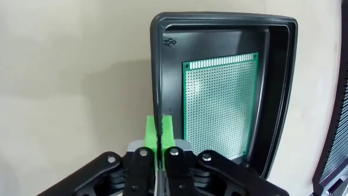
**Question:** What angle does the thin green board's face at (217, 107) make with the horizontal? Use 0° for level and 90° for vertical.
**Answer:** 5 degrees

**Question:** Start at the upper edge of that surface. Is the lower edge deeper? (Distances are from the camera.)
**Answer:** yes

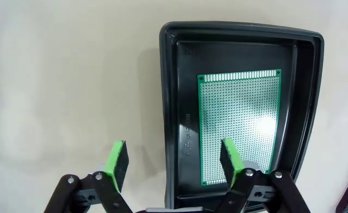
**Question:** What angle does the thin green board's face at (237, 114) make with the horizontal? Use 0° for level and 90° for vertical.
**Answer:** 0 degrees

